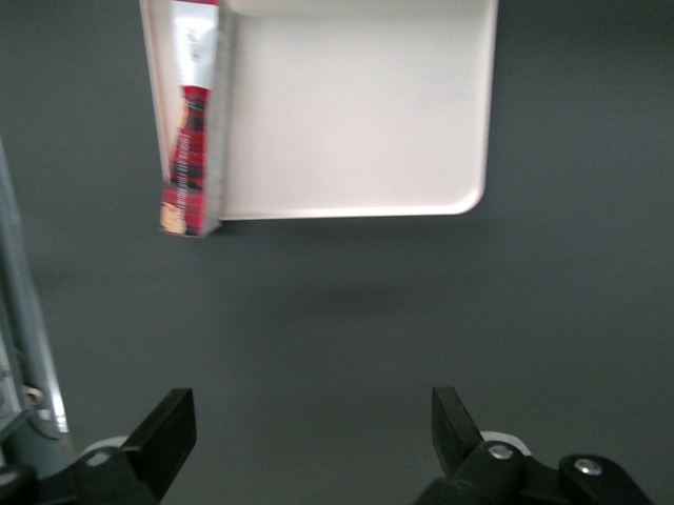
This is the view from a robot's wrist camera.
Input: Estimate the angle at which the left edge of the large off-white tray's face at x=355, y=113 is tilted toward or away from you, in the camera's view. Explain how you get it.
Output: Normal (right, down, forward): x=0.01, y=0.26, z=-0.96
Result: Toward me by 3 degrees
